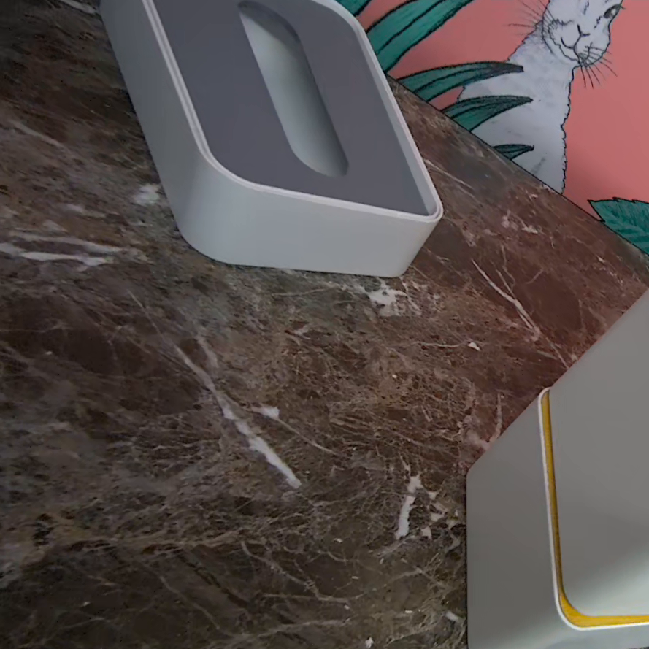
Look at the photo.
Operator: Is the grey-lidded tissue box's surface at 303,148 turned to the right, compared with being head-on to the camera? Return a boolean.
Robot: true
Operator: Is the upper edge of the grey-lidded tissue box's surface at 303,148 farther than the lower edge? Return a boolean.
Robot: true
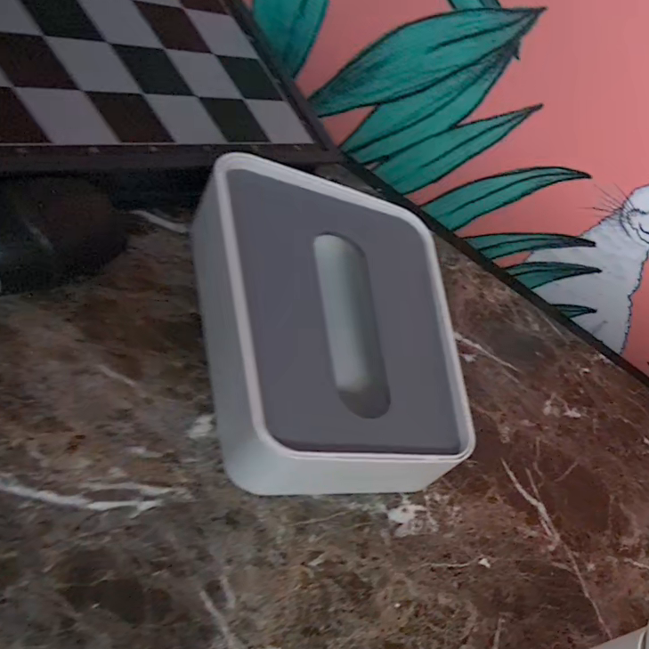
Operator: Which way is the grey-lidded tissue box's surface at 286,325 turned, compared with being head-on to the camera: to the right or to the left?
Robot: to the right
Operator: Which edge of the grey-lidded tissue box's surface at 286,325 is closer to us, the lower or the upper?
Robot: the lower edge
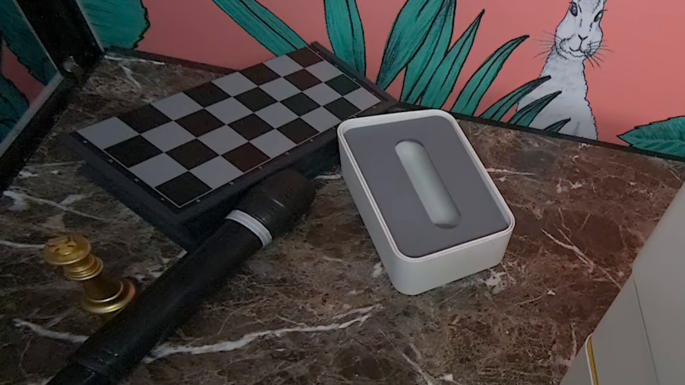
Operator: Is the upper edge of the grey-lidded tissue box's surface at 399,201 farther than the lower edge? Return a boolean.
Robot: true
